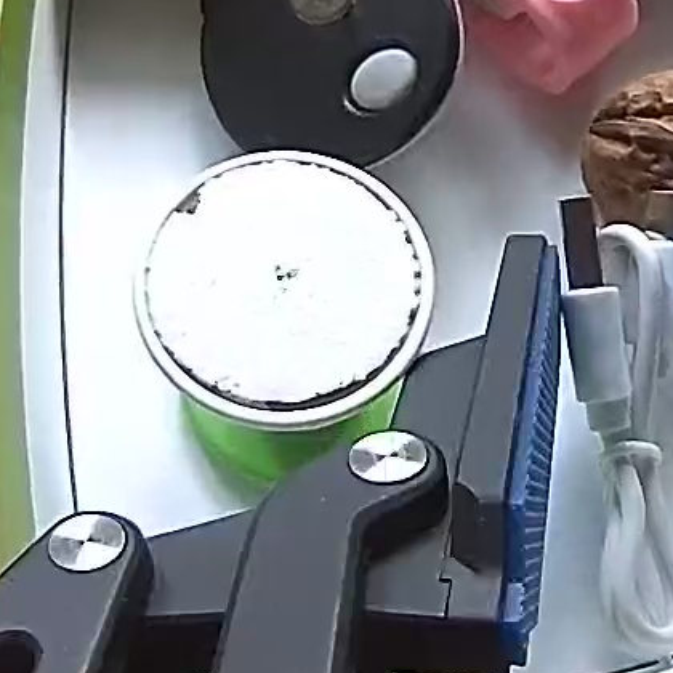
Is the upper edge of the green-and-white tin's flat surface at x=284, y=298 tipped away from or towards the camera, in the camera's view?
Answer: Away.
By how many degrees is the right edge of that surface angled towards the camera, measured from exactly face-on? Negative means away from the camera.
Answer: 3
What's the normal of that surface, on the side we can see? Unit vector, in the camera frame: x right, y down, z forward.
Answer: x=0.00, y=-0.32, z=-0.95
